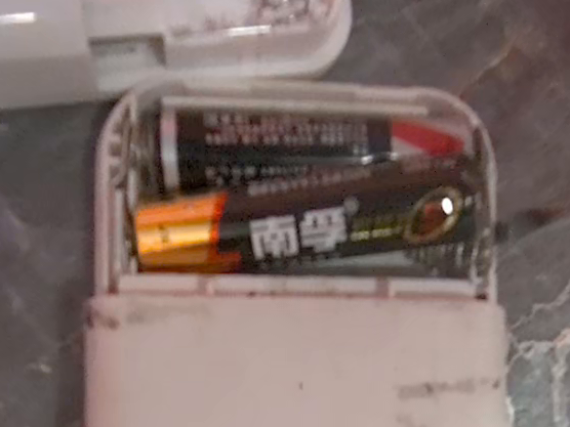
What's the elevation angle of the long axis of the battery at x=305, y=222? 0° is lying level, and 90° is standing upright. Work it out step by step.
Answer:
Ends: right x=479, y=200; left x=135, y=243
Axis, left to right (right, down, forward): [0.99, -0.11, 0.07]
Up: [0.14, -0.32, -0.94]
Result: 6 degrees
